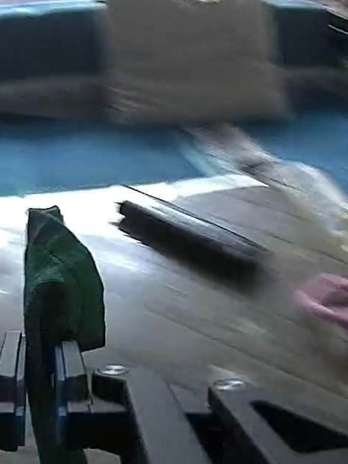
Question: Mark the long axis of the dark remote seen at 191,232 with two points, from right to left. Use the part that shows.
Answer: 262,262 and 119,203

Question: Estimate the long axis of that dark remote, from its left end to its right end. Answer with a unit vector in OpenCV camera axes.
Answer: [0.79, 0.33, -0.52]

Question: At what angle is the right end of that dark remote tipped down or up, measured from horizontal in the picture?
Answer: Down by 22 deg

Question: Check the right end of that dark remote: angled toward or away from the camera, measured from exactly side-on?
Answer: Toward

